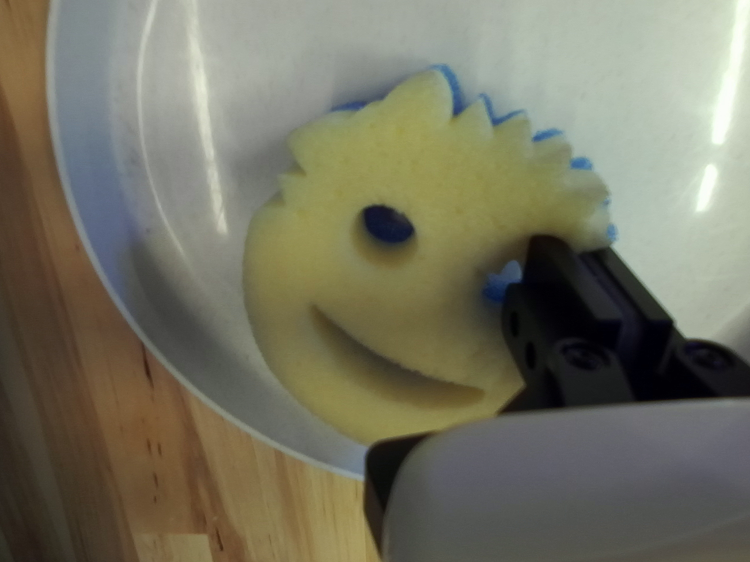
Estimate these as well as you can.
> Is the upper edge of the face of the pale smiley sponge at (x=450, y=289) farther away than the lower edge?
no
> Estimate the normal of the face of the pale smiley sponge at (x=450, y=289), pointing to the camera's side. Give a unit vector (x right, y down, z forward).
(-0.10, 0.36, -0.93)
